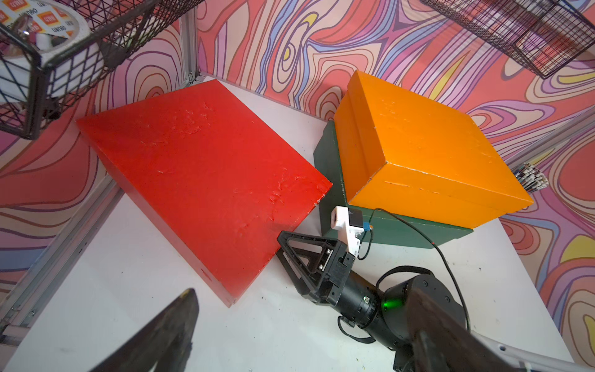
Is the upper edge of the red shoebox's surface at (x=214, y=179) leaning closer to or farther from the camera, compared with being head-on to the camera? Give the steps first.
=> Normal (right, down, forward): x=0.30, y=-0.54, z=-0.78
Result: Farther
